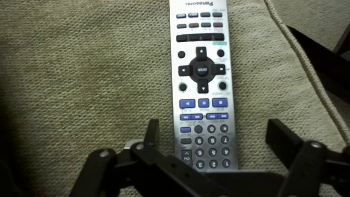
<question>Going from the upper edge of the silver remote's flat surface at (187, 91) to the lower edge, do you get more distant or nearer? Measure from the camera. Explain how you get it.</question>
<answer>Normal (right, down, forward): [-0.01, -0.12, -0.99]
Result: Nearer</answer>
